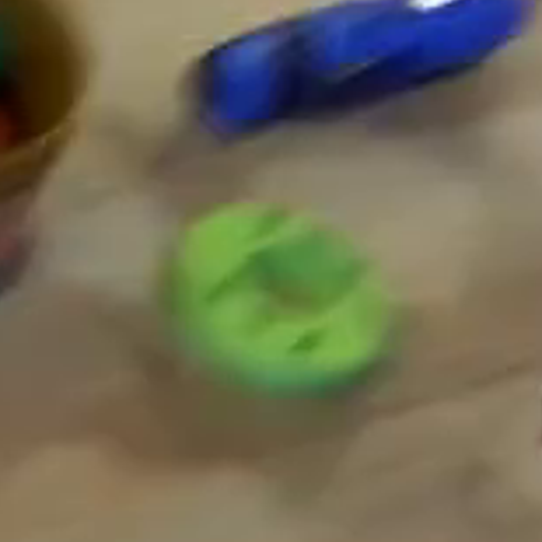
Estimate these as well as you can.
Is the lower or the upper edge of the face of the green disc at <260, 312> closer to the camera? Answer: the lower edge
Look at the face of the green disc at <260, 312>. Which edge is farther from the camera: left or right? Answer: the right edge
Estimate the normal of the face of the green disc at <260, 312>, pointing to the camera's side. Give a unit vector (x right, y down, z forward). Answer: [0.35, -0.64, -0.68]
